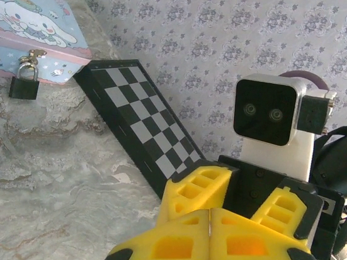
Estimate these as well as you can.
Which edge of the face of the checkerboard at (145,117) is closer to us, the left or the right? left
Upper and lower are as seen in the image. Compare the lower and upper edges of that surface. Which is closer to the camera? lower
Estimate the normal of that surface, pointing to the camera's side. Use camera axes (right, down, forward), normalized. x=0.73, y=-0.50, z=-0.47
